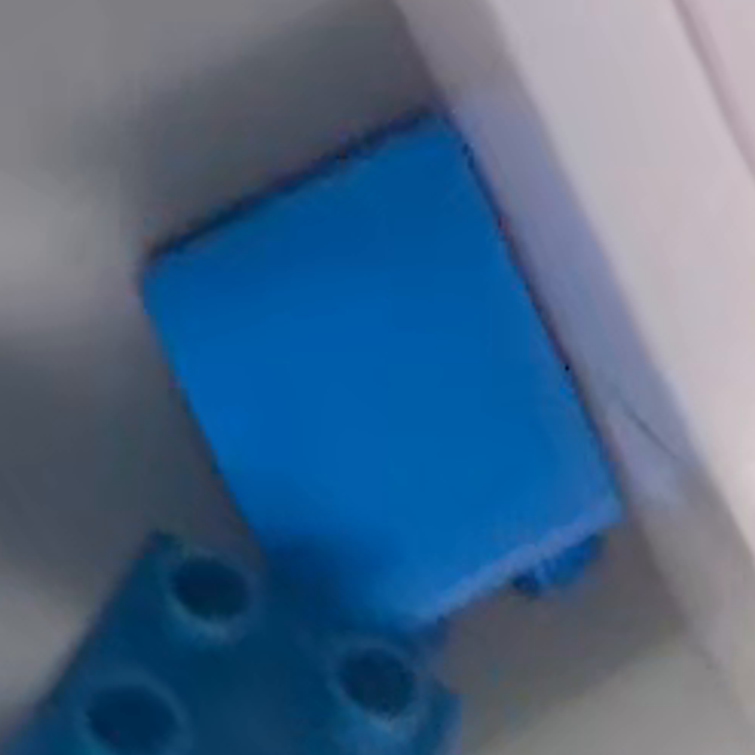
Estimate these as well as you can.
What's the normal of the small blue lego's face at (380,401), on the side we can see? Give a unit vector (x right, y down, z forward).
[0.06, 0.22, -0.97]
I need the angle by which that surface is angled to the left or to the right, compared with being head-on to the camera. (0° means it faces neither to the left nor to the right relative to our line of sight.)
4 degrees right
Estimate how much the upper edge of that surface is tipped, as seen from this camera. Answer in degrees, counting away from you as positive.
-13
